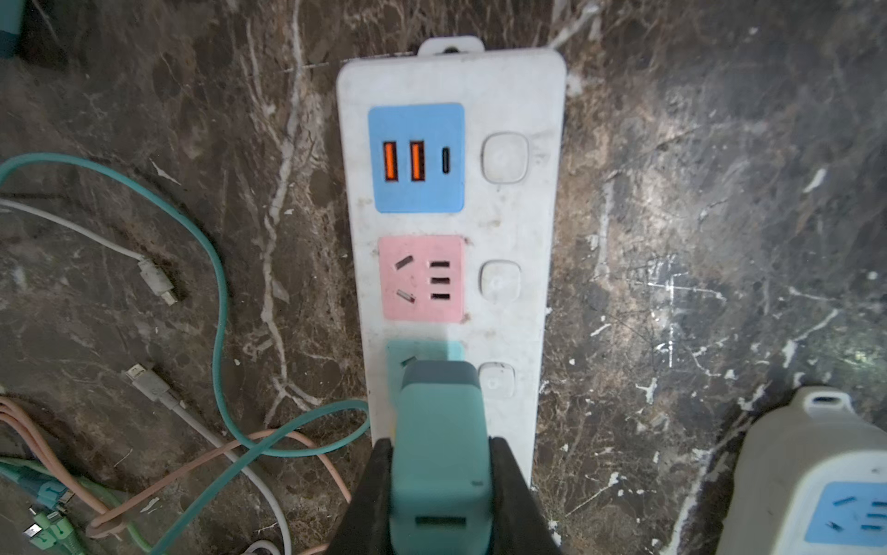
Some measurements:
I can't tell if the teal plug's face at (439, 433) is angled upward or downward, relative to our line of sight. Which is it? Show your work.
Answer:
Normal (right, down, forward): (0.00, -0.89, -0.45)
Result: up
